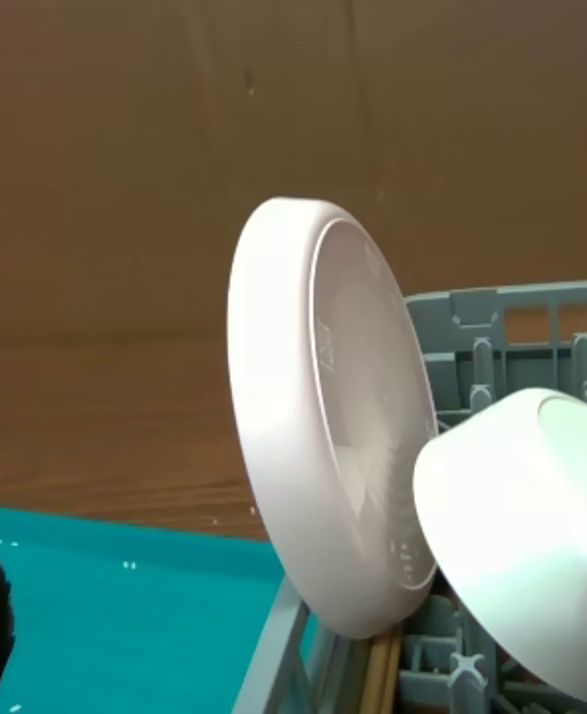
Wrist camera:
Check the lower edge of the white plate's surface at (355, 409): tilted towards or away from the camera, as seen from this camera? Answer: Towards the camera
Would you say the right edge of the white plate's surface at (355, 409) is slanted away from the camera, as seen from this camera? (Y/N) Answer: Y
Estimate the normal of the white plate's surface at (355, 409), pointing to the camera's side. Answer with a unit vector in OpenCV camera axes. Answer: x=0.89, y=-0.22, z=-0.41
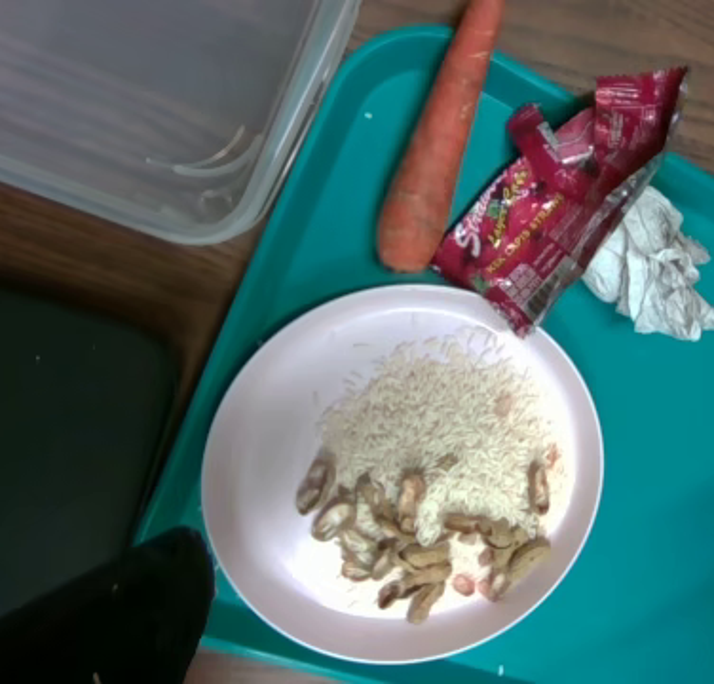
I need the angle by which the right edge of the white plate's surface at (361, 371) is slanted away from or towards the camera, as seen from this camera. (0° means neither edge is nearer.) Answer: 0°
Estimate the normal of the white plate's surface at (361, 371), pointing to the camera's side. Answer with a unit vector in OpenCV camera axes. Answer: x=-0.02, y=0.16, z=-0.99
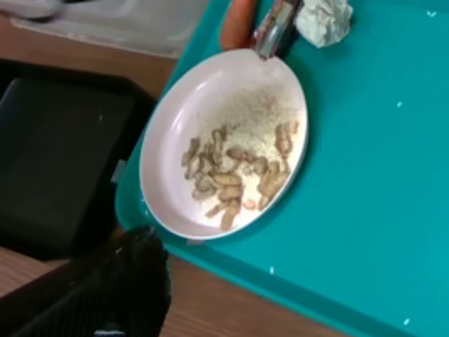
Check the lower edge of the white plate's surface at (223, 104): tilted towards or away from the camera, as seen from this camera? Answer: Towards the camera
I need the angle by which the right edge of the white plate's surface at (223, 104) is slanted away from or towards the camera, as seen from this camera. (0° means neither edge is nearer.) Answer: 41° towards the camera
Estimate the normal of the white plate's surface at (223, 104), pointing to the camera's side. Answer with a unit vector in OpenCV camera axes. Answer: x=-0.61, y=-0.27, z=-0.74
